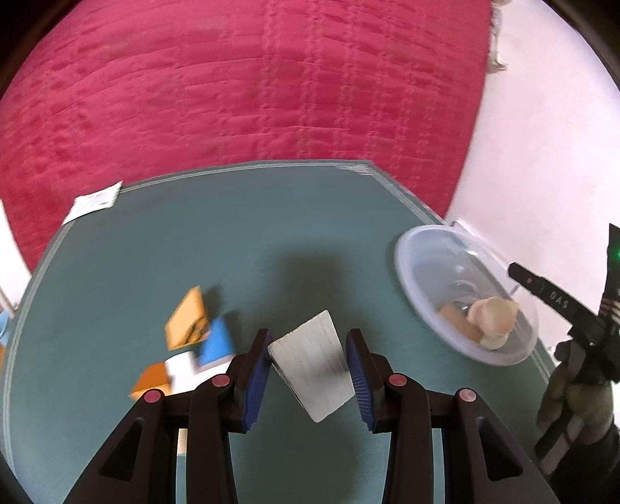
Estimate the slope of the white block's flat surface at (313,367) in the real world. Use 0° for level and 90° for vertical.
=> 42 deg
